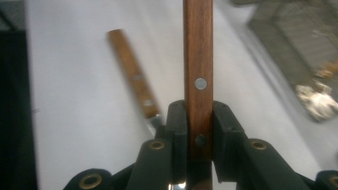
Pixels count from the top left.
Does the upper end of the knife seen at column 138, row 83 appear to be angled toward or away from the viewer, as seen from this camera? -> Away.
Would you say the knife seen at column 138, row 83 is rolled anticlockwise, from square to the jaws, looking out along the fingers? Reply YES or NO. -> YES
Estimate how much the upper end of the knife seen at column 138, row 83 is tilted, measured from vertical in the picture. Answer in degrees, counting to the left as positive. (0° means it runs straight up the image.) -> 25
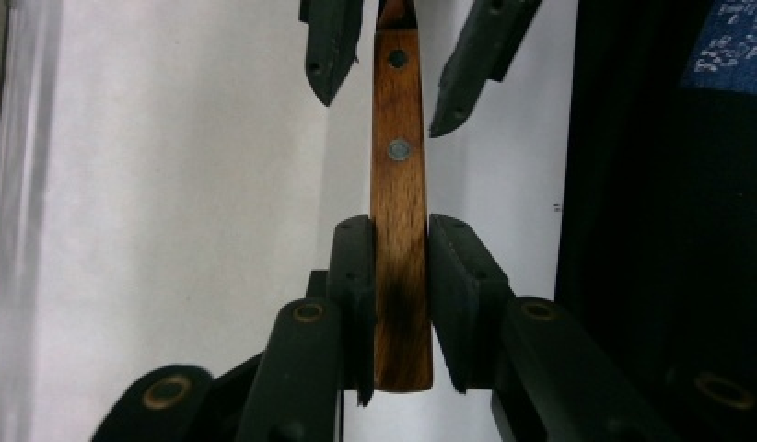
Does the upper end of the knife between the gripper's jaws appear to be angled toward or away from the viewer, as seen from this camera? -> Away.
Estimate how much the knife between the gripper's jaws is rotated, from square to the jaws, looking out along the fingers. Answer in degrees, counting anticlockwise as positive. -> 1
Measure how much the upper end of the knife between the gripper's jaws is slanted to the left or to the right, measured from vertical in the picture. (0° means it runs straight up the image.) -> 1 degree left.
